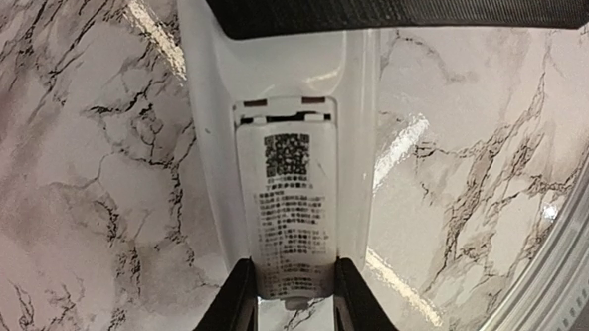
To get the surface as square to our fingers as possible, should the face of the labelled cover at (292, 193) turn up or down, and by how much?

turn it down by 12°

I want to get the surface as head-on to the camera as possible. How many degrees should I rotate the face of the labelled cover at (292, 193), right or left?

turn it right by 1°

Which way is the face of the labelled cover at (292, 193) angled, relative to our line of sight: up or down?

down

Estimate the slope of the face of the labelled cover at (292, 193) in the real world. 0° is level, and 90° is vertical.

20°

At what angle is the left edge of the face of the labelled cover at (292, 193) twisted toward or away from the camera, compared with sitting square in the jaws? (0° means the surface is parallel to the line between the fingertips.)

0°

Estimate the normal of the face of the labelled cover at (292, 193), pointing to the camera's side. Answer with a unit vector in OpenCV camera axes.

(-0.01, 0.40, -0.92)

